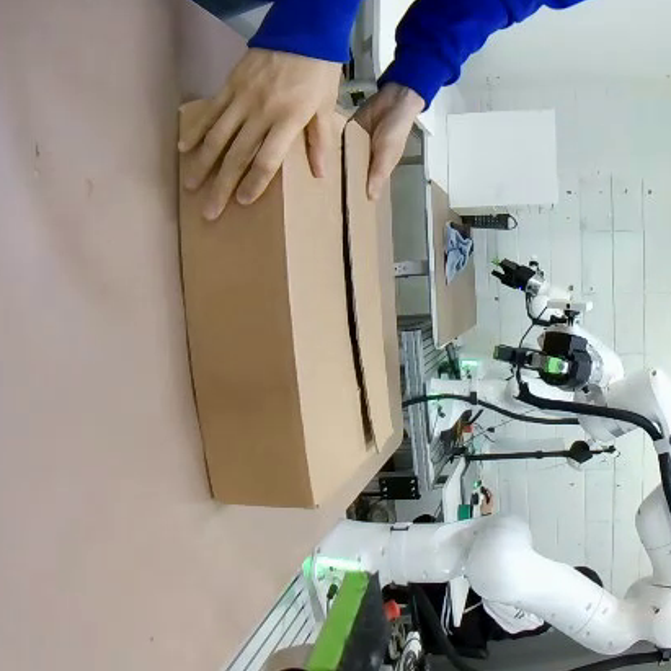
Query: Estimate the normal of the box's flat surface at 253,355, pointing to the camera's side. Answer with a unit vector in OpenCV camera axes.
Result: x=-0.34, y=0.14, z=-0.93
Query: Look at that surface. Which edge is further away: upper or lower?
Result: lower
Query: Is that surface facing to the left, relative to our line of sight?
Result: yes
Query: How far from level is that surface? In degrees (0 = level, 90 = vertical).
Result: 90 deg
